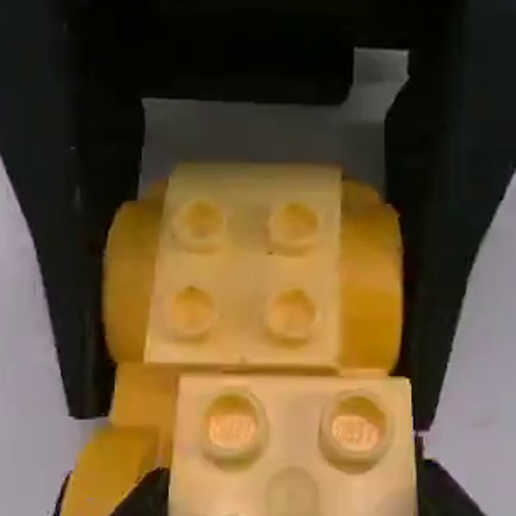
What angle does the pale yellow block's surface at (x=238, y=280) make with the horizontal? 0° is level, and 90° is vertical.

1 deg

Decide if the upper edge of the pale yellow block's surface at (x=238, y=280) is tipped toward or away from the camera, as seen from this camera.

away

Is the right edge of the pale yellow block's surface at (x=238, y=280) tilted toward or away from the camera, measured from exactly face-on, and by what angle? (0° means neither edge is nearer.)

toward by 5 deg

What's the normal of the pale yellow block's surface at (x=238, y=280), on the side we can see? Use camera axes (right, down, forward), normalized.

(-0.06, -0.45, -0.89)

